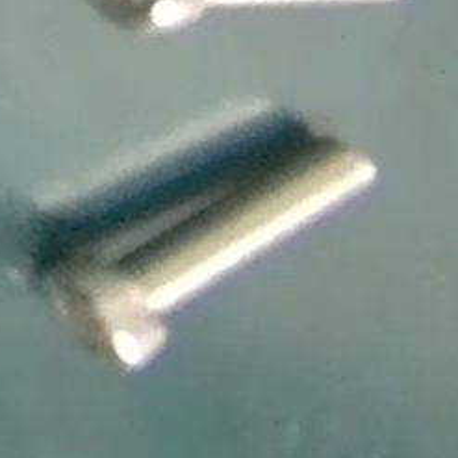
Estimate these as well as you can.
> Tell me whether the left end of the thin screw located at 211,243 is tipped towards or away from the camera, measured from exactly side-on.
Towards
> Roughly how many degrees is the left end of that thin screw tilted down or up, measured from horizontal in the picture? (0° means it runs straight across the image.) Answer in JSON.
{"direction": "down", "degrees": 32}
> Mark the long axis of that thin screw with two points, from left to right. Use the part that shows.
73,331 and 358,151
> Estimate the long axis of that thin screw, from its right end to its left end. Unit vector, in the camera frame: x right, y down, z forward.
(-0.59, 0.49, -0.64)
